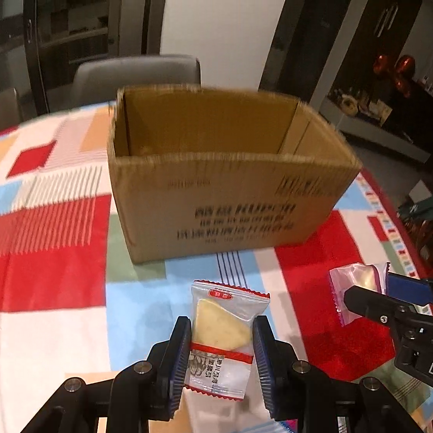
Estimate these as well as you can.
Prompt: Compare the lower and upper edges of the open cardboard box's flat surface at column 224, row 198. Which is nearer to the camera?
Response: Upper

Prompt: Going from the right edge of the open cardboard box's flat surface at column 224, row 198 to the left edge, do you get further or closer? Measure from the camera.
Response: Closer

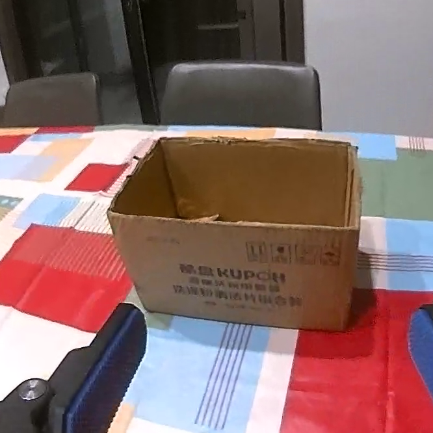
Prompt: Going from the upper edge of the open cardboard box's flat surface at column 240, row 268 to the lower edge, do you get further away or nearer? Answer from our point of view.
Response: Further away

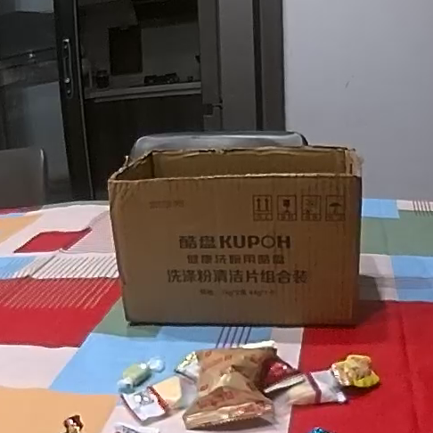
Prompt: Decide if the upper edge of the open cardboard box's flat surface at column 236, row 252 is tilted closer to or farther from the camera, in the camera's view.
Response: Closer

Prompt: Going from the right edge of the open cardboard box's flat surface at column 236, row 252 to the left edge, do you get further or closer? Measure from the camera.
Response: Further

